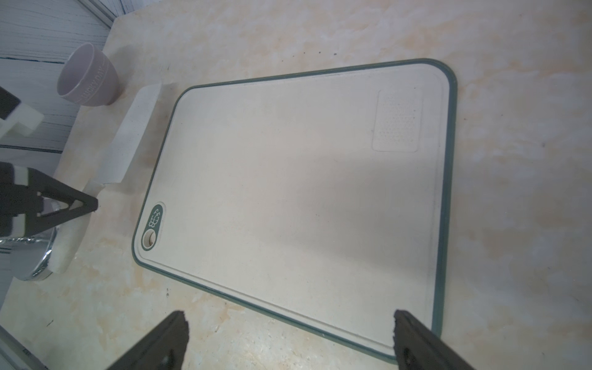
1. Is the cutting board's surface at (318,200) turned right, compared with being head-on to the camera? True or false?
false
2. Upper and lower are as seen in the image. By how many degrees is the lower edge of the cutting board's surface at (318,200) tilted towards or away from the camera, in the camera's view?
towards the camera by 12°
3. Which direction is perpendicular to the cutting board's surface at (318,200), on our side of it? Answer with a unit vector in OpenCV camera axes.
x=-0.33, y=-0.27, z=-0.91
